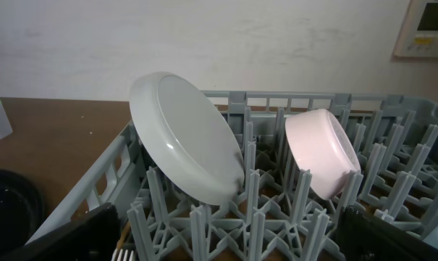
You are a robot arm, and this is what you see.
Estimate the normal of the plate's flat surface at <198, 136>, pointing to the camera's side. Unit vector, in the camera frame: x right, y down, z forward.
(0.79, -0.51, -0.35)
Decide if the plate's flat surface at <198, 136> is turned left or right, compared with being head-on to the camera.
Right
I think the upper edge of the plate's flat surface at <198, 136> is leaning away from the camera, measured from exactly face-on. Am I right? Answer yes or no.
Yes
